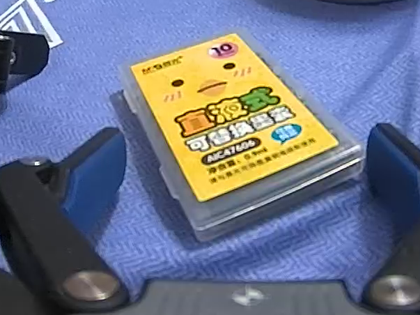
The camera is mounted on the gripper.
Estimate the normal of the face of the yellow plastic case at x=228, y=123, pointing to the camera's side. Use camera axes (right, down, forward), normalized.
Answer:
[-0.16, -0.70, -0.70]
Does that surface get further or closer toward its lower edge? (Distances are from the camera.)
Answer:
Closer.
